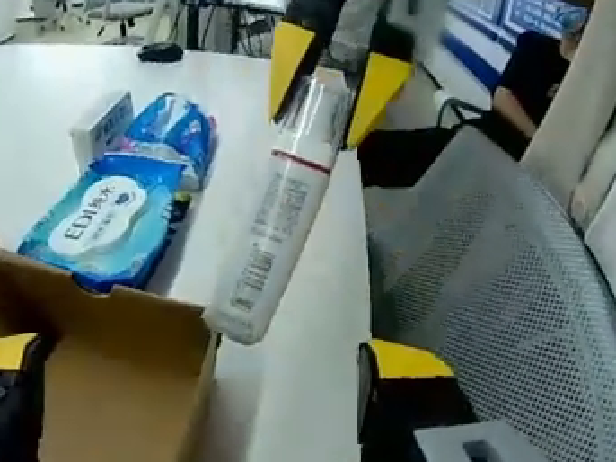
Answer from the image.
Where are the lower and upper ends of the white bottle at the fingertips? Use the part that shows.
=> (233, 339) and (326, 78)
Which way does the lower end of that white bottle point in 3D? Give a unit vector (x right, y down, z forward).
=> [-0.33, 0.94, -0.07]
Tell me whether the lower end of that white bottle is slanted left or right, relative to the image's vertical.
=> Left
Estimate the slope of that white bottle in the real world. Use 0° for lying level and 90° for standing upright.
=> 43°
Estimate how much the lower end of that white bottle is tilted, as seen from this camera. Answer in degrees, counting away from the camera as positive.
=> -7
